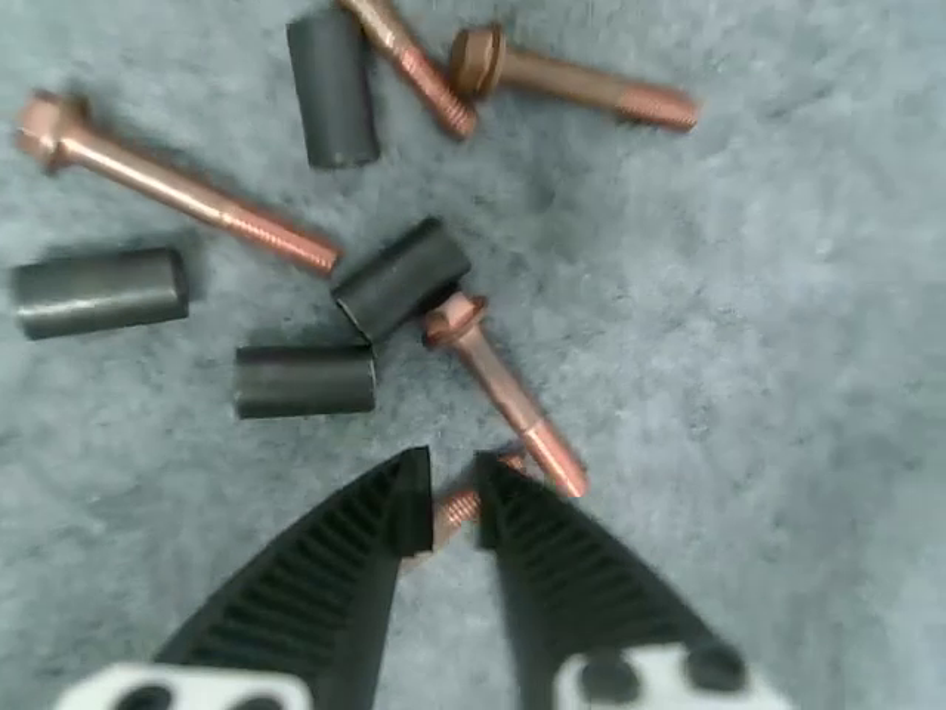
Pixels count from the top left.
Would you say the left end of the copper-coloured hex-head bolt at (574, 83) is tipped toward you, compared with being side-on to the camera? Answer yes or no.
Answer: yes
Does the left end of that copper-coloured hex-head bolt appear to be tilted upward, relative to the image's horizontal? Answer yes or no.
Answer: yes
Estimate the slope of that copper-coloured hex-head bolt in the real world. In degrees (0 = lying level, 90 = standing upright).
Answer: 7 degrees
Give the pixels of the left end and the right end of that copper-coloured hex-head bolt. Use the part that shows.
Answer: (451, 51) and (698, 115)
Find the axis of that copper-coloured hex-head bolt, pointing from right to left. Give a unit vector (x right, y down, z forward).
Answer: (-0.92, -0.06, -0.39)
